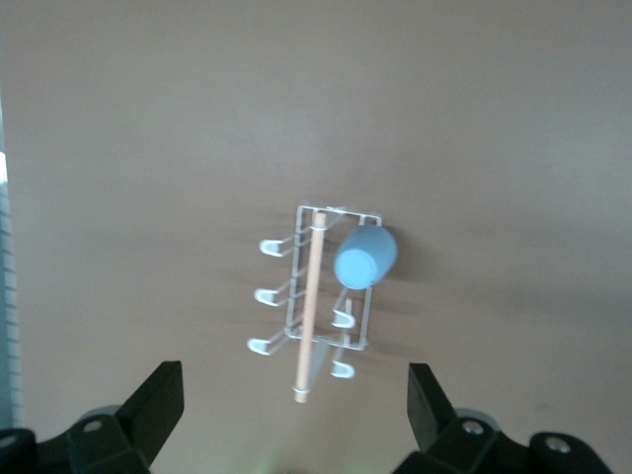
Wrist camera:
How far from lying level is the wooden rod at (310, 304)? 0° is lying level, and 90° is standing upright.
0°
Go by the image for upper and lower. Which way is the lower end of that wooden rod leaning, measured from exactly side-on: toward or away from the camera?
away from the camera
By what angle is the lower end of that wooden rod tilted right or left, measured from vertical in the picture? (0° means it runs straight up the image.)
6° left
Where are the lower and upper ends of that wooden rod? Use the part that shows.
(300, 402) and (320, 212)
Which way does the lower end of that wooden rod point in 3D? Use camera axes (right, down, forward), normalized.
[-0.10, 0.98, 0.18]
